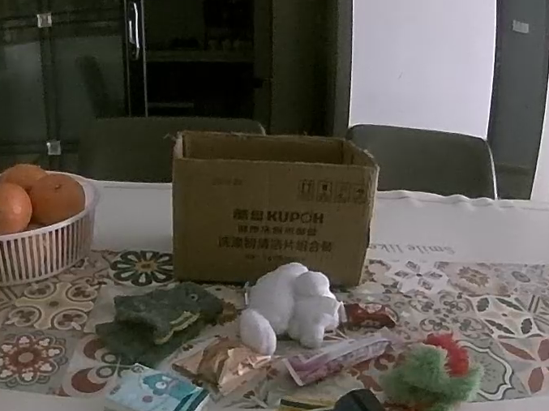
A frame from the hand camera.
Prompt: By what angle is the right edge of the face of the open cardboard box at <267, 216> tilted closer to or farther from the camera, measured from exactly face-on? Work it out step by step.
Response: Normal (right, down, forward): [0.10, 0.36, -0.93]
Result: 5 degrees farther

